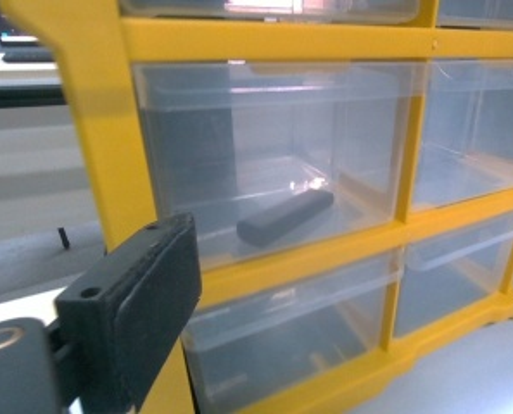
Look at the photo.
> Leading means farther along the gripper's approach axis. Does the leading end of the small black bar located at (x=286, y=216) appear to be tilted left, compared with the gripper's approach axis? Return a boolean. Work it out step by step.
Ends: right (x=332, y=193); left (x=240, y=239)
Axis, left to right (right, down, forward): x=0.88, y=-0.43, z=0.19
Fingers: x=0.16, y=-0.30, z=0.94
Result: false
